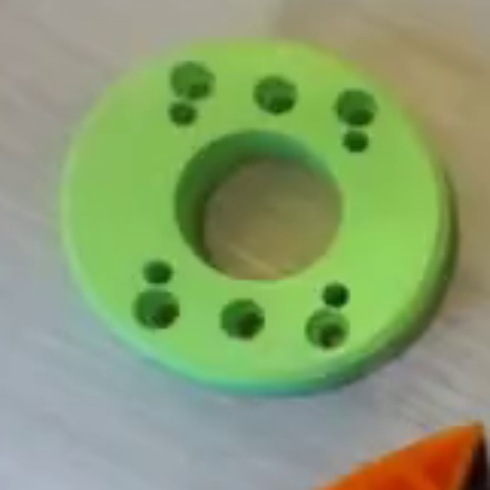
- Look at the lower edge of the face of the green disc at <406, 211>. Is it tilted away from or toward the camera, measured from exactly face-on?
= toward
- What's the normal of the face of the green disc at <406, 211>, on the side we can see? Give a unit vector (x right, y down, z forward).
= [-0.19, -0.27, -0.94]
